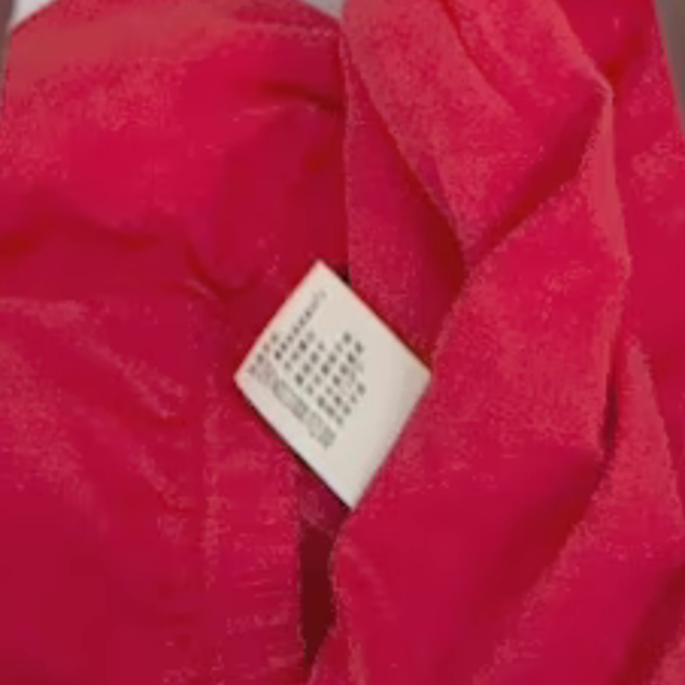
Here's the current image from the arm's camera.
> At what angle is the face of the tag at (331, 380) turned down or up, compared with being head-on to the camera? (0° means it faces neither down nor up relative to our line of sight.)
up by 3°
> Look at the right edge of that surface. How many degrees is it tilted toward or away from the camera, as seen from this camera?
toward by 17°
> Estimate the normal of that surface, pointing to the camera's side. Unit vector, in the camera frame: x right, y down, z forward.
x=-0.28, y=-0.08, z=-0.96
